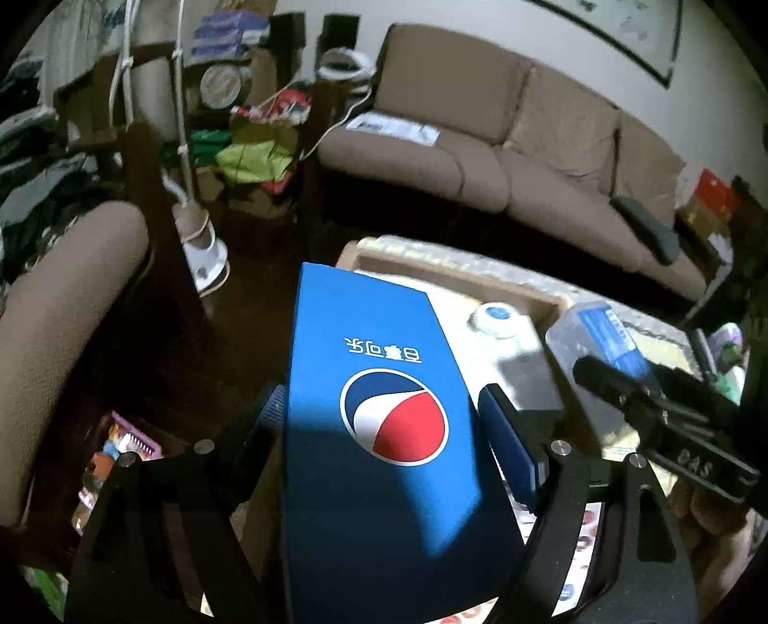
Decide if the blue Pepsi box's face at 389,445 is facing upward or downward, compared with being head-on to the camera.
Up
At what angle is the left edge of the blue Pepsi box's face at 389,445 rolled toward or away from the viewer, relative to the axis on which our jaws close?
17° toward
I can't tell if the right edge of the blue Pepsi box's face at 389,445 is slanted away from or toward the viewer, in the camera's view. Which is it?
Away
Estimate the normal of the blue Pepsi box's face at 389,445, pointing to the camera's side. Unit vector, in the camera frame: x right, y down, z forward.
(0.30, -0.77, -0.56)
